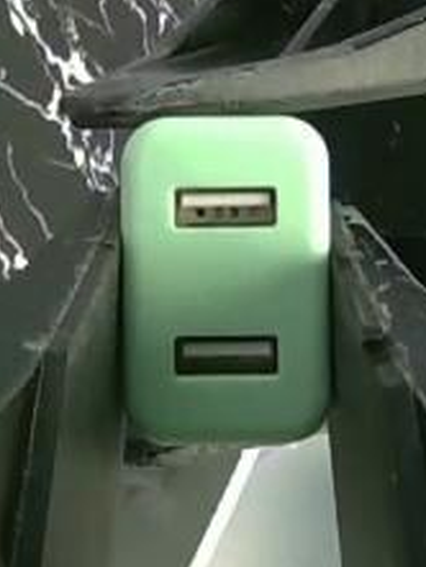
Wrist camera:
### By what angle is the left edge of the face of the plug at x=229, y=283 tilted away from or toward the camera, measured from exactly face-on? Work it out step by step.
Normal (right, down, forward): [-0.04, 0.14, -0.99]
Result: 2 deg away from the camera

